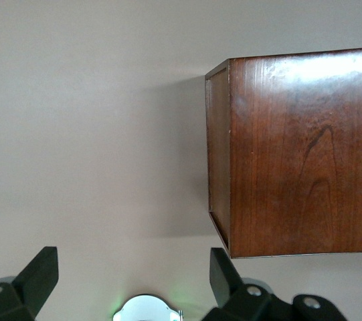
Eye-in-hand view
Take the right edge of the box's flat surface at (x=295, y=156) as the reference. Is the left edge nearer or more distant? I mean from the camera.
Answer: nearer
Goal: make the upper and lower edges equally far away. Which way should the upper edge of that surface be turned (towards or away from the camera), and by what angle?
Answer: turn it away from the camera by 12 degrees
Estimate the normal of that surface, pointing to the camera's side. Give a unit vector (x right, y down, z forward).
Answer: (0.08, 0.19, -0.98)
